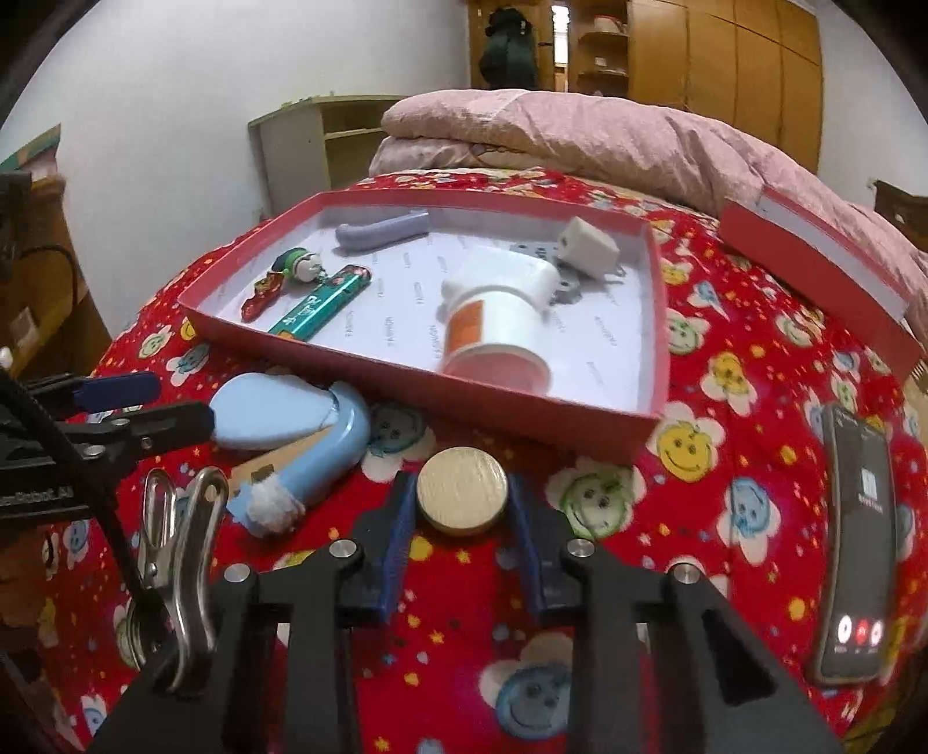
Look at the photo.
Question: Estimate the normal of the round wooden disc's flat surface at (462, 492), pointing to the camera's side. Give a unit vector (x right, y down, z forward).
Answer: x=-0.08, y=-0.63, z=-0.77

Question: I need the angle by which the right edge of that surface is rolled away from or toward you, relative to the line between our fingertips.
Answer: Toward by 5 deg.

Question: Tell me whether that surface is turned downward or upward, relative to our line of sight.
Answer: Up.

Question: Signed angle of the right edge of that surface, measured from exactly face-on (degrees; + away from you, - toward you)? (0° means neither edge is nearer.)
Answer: -5

